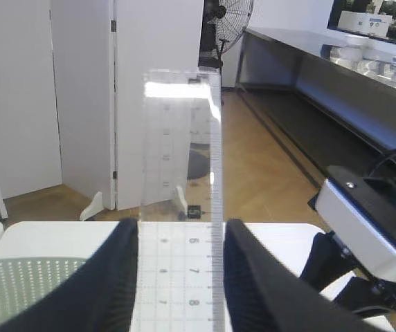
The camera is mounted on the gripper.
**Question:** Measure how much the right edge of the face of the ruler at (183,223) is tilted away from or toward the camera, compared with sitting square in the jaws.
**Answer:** 2° away from the camera

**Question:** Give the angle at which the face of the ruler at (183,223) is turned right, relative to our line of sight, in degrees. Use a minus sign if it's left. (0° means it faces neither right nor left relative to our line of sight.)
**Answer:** 3

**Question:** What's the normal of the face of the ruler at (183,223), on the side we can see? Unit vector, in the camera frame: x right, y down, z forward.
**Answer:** [0.10, -0.25, -0.96]

